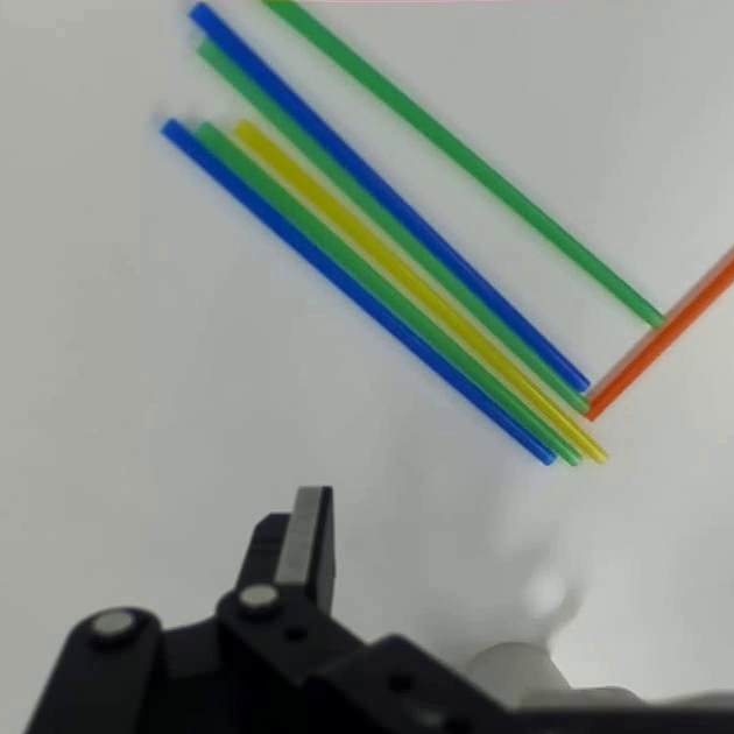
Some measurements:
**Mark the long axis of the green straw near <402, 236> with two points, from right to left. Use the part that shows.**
<585, 411> and <201, 45>

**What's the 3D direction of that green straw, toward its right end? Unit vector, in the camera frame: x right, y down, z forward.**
[0.72, 0.61, 0.33]

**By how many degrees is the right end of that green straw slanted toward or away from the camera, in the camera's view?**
Away by 17 deg.

